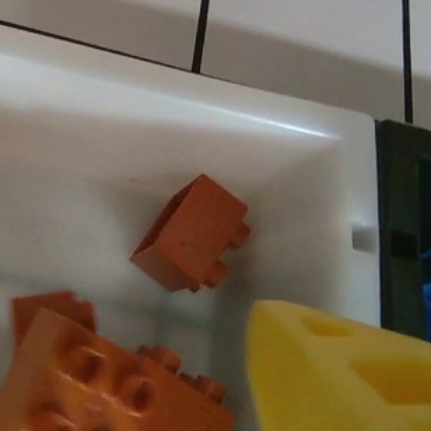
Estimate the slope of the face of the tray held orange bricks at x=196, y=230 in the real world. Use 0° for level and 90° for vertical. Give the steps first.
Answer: Normal (right, down, forward): (0.35, -0.19, -0.92)
Up: (0.37, -0.22, -0.90)
Result: 3 deg
